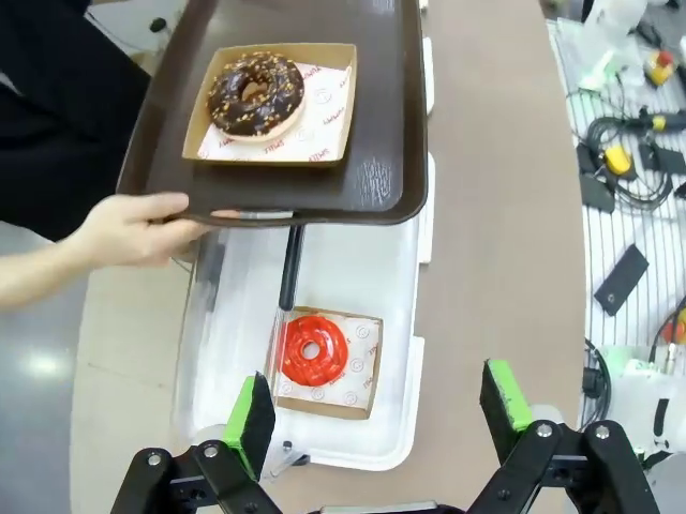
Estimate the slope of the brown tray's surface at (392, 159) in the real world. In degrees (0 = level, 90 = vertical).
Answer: 3 deg
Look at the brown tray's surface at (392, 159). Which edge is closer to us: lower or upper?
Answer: The lower edge
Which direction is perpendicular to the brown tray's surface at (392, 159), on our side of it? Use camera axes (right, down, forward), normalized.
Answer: x=-0.13, y=-0.22, z=-0.97
